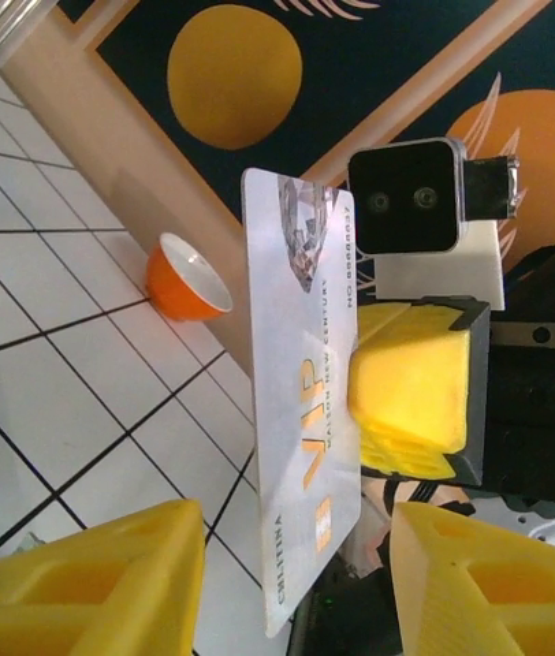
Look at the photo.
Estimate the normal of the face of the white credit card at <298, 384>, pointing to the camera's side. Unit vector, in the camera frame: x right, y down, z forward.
[0.89, 0.03, -0.45]
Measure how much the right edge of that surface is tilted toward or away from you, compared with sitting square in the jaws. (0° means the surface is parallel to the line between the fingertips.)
Away by 65 degrees
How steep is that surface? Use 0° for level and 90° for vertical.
40 degrees
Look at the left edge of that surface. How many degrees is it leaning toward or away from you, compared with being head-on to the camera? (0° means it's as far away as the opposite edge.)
Toward by 66 degrees
